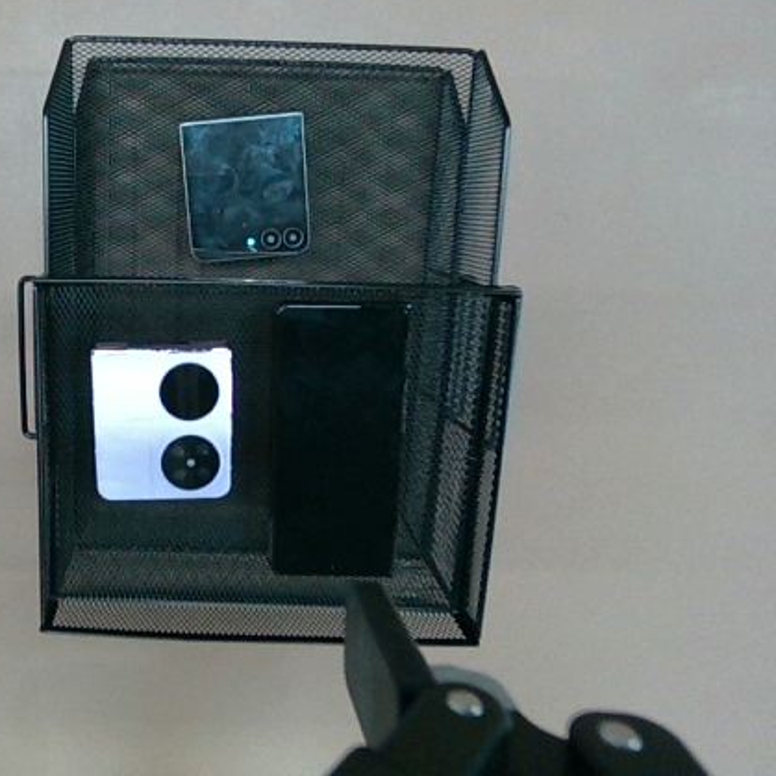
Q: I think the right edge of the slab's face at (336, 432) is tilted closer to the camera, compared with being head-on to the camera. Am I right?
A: no
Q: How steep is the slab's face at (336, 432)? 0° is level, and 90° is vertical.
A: 2 degrees
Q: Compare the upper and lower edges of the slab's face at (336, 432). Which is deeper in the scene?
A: the lower edge
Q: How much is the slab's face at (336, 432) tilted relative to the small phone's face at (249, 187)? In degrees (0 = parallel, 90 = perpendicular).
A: 2 degrees
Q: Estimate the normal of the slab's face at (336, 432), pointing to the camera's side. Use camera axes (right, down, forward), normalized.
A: (0.27, 0.28, -0.92)
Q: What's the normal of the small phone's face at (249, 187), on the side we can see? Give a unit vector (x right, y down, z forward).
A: (0.26, 0.25, -0.93)
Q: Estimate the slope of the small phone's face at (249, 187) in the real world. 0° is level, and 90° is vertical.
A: 1 degree
